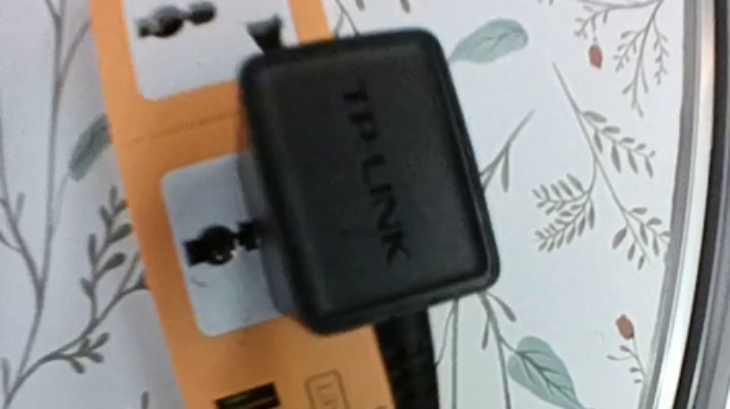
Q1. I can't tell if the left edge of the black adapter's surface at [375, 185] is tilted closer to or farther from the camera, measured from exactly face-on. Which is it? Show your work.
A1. Normal (right, down, forward): x=0.19, y=-0.16, z=-0.97
Result: closer

